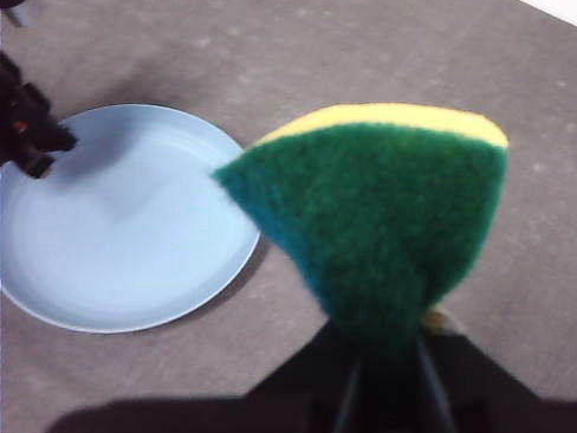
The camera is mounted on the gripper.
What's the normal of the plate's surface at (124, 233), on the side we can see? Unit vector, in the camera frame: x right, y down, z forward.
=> x=0.05, y=-0.52, z=-0.85
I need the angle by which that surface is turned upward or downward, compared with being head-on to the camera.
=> 30° up
